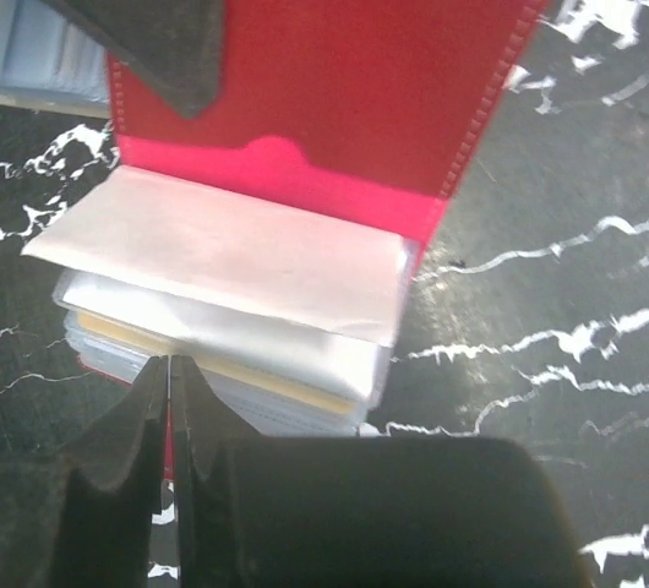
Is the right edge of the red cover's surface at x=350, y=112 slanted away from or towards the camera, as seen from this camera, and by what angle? 6° towards
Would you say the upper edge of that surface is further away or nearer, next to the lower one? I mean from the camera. Nearer
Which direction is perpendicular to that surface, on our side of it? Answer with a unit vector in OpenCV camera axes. [-0.15, 0.66, -0.74]
